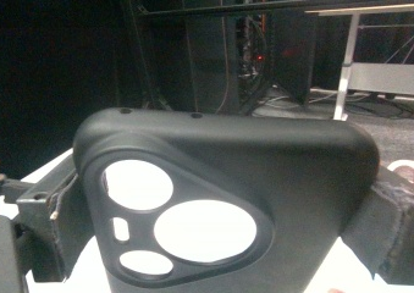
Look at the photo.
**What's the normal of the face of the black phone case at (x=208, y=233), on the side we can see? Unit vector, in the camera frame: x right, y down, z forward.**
(0.03, 0.46, -0.89)

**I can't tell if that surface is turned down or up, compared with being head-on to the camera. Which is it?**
down

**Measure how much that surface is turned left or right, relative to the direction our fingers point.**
3 degrees left

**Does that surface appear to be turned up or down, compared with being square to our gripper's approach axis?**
down

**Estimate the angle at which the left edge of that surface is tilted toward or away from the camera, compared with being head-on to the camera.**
2 degrees toward

